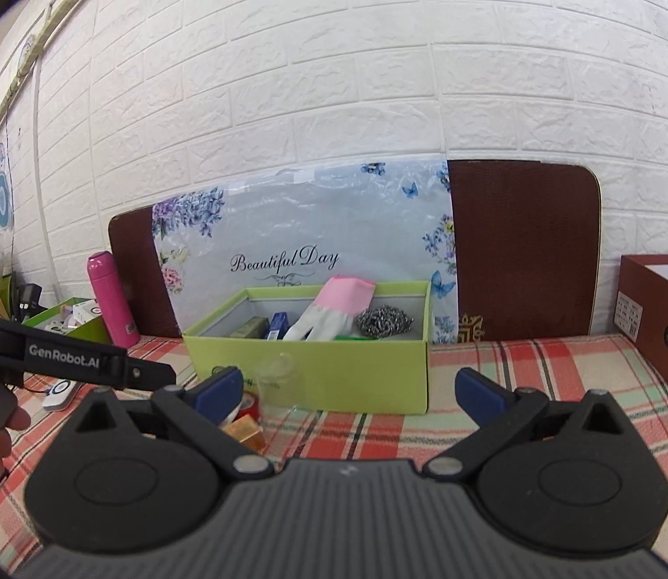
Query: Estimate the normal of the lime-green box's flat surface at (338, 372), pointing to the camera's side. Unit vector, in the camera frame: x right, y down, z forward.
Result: x=-0.27, y=0.39, z=-0.88
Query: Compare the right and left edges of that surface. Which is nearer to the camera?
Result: The right edge
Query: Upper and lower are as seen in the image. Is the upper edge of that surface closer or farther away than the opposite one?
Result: Closer
